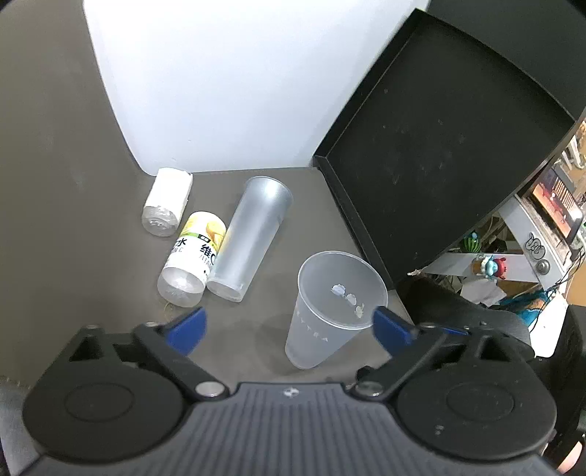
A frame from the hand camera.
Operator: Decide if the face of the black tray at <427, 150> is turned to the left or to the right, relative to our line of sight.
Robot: to the left
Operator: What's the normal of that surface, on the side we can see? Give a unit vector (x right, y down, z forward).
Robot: (-0.82, 0.01, -0.57)
